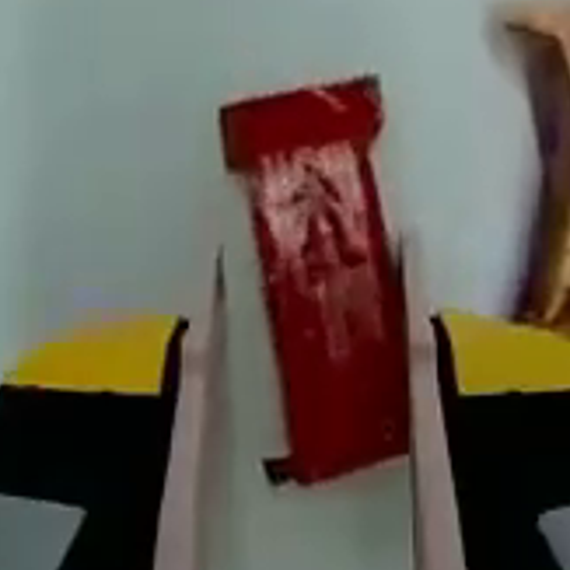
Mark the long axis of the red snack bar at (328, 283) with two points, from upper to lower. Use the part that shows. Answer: (291, 90) and (367, 474)
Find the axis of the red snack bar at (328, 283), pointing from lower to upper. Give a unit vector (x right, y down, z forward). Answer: (-0.18, -0.98, 0.03)
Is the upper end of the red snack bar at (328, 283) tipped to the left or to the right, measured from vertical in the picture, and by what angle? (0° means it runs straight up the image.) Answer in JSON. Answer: {"direction": "left", "degrees": 11}
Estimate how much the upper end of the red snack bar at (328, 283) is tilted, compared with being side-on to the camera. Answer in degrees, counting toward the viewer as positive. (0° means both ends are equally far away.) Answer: -1
